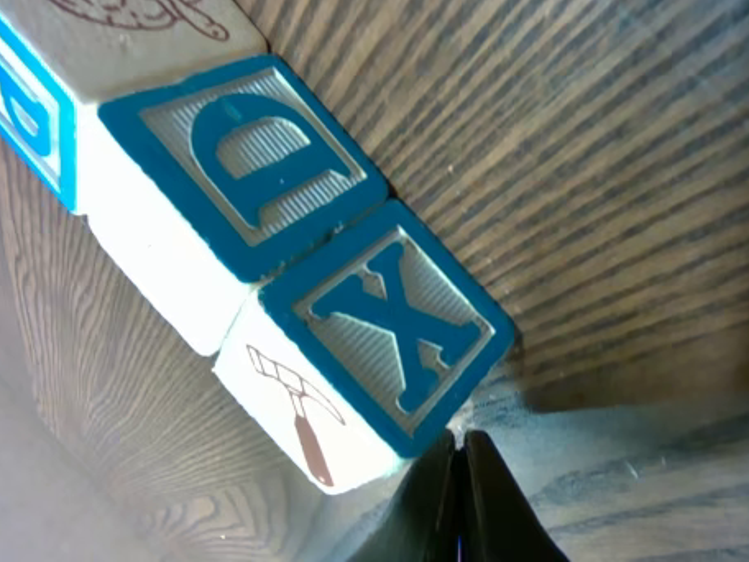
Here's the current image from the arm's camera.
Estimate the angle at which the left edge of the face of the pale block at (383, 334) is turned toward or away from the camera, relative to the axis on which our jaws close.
29° toward.
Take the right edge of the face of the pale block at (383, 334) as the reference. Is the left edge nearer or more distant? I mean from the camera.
Nearer.
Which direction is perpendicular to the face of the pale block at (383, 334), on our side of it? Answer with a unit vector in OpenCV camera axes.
[0.35, -0.33, -0.87]
